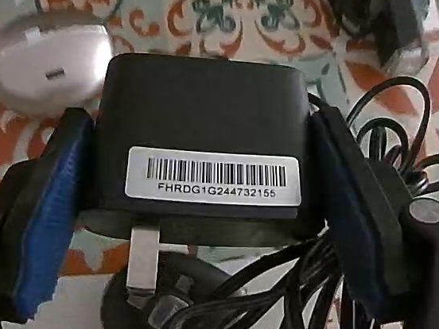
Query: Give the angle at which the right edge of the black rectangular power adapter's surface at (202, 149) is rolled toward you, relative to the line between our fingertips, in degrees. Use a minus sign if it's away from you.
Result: -4
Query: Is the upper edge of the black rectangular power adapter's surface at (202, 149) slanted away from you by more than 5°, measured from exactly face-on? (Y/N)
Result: Y
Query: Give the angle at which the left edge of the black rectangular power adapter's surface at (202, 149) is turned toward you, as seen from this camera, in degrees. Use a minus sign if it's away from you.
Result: 6
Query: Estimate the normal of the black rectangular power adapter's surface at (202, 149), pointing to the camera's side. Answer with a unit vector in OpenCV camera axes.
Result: [0.12, -0.39, -0.91]
